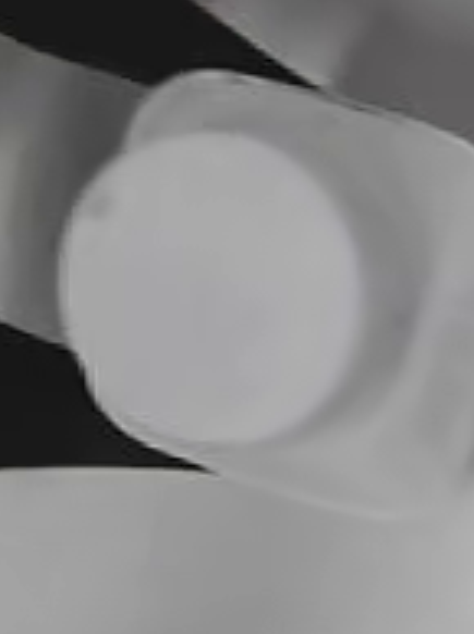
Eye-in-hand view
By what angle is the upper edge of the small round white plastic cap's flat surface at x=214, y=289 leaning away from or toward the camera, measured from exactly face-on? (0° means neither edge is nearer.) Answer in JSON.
{"direction": "away", "degrees": 1}
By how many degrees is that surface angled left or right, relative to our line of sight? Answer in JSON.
{"direction": "left", "degrees": 23}
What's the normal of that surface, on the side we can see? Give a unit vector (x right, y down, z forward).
[-0.38, 0.00, -0.93]
